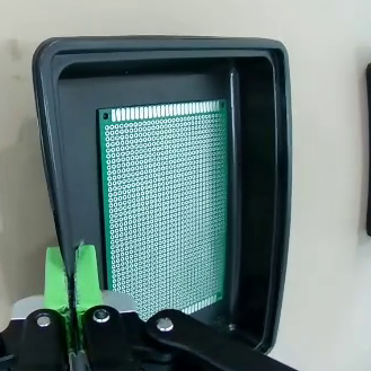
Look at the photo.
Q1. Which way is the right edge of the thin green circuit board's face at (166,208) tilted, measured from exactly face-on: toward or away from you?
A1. away from me

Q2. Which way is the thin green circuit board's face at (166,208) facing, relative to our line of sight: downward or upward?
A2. downward

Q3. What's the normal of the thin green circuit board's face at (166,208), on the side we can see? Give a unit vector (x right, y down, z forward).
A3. [0.65, 0.19, -0.74]

